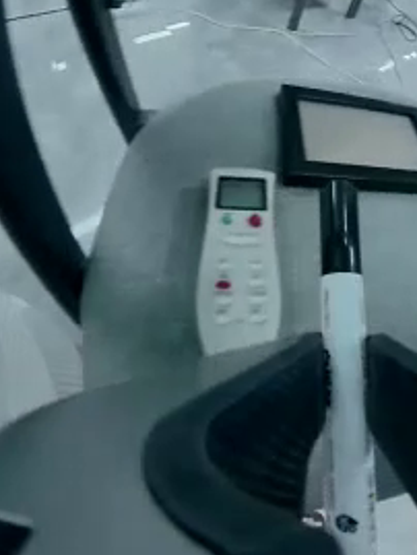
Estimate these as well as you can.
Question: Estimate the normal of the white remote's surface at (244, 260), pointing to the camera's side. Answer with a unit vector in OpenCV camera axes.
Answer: (-0.06, -0.42, -0.91)

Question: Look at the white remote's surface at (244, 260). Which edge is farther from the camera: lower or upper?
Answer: upper

